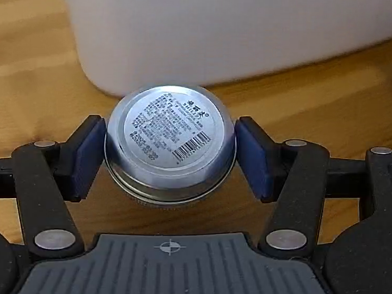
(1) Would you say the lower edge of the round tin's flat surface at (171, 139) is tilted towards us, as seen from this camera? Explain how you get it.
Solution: Normal (right, down, forward): x=0.05, y=-0.29, z=-0.96
Result: yep
